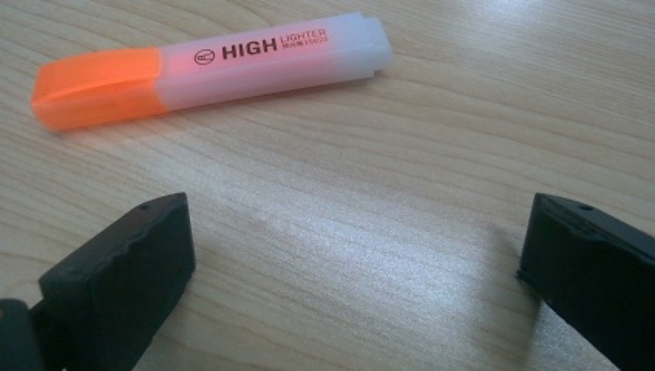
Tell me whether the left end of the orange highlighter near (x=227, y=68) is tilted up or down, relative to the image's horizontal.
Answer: down
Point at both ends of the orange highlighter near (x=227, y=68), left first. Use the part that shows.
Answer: (x=29, y=104) and (x=389, y=40)
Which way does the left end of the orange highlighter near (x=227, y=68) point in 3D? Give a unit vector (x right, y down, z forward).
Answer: (-0.97, 0.21, -0.09)
